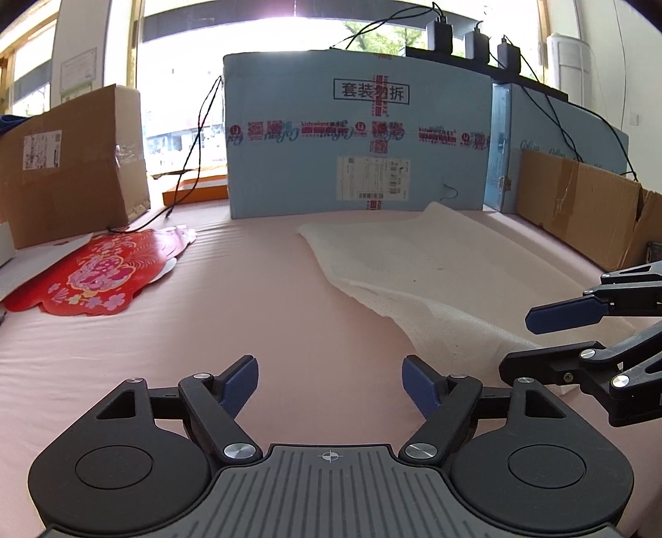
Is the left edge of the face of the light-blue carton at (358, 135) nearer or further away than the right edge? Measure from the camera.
Nearer.
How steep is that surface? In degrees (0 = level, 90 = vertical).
88 degrees.
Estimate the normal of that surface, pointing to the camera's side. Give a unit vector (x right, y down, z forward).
(0.17, 0.40, -0.90)
